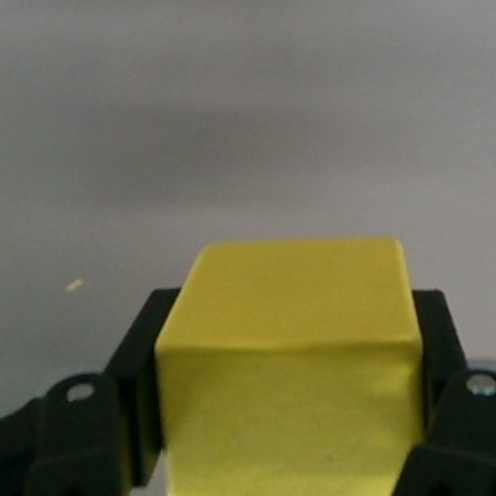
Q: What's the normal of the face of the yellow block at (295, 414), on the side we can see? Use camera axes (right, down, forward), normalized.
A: x=-0.13, y=0.38, z=-0.91
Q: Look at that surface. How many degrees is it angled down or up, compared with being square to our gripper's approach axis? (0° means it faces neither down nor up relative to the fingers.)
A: Down by 2 degrees.
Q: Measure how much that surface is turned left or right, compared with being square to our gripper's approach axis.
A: Left by 1 degree.
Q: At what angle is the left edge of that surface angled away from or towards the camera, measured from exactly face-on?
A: Away by 5 degrees.
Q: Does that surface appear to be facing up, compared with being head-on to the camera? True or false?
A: False.
